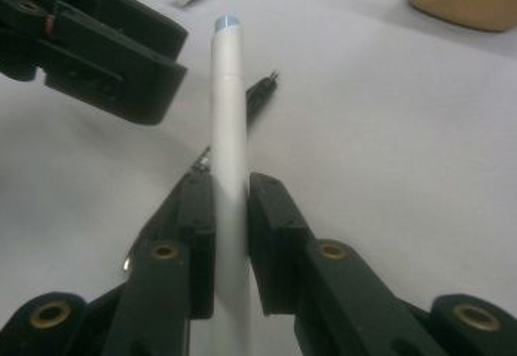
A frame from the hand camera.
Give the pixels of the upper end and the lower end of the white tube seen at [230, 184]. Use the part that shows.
[226, 16] and [234, 355]
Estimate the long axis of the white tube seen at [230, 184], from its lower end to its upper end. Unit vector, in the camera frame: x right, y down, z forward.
[-0.04, -0.97, 0.22]
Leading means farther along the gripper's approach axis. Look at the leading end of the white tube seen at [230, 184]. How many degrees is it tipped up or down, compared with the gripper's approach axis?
59° up.
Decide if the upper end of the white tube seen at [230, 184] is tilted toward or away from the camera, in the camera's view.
Away.
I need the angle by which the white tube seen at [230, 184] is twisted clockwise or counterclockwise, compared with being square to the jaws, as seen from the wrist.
1° counterclockwise.
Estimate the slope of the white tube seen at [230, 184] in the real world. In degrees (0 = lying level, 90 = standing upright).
24°.
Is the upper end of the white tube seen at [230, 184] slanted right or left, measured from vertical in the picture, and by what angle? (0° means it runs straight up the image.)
1° left.
